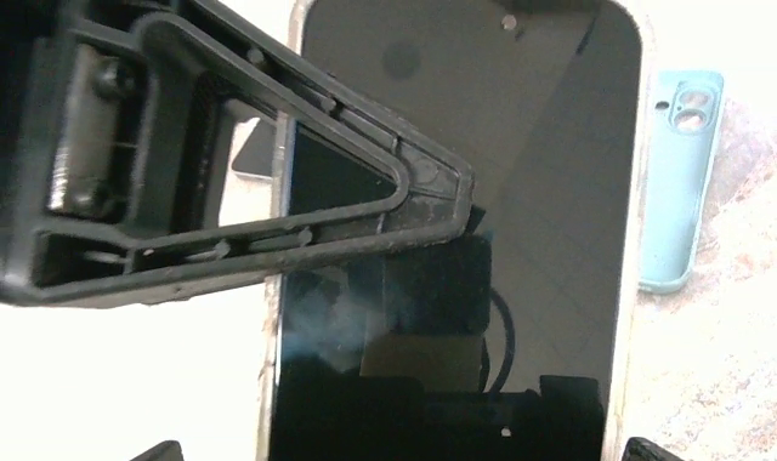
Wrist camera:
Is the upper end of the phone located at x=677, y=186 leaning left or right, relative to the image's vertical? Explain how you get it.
Ends: upper x=695, y=68; lower x=662, y=294
Result: right
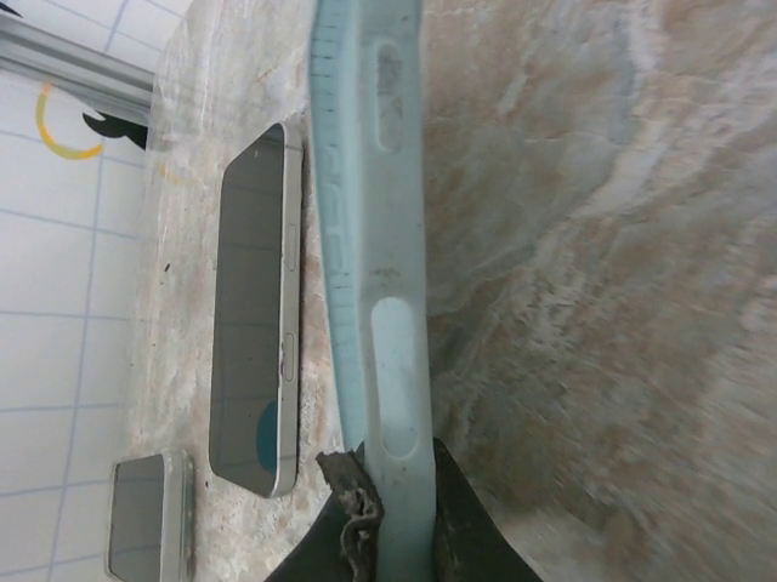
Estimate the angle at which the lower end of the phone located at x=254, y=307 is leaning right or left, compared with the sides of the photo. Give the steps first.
Ends: lower x=246, y=498; upper x=262, y=121
Result: left by 2 degrees
